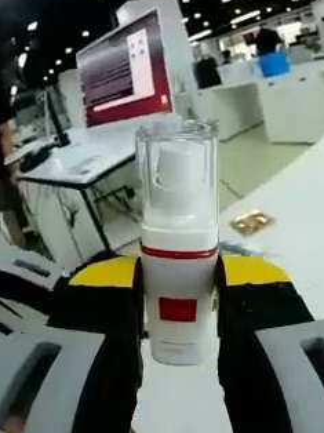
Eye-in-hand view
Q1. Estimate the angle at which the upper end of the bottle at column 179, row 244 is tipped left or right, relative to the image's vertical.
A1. 3° right

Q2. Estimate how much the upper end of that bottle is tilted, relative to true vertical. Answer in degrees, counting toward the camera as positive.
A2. 4

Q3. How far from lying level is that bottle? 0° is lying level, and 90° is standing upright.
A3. 72°

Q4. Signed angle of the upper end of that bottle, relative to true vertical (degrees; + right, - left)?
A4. 17

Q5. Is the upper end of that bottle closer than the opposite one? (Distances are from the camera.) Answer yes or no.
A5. yes

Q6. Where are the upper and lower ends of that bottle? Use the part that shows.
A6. column 185, row 120 and column 173, row 364

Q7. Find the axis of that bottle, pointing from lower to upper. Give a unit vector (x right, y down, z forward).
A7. [0.02, -0.89, -0.46]

